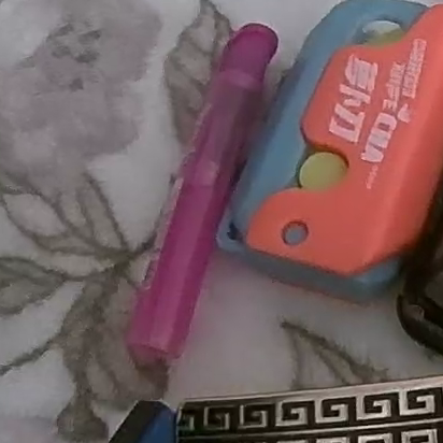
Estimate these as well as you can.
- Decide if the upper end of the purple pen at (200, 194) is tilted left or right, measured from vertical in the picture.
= right
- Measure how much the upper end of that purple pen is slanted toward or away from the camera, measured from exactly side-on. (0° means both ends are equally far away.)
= away by 21°
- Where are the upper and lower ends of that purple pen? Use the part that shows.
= (262, 25) and (148, 366)
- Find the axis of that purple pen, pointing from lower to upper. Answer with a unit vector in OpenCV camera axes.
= x=0.29, y=-0.91, z=0.30
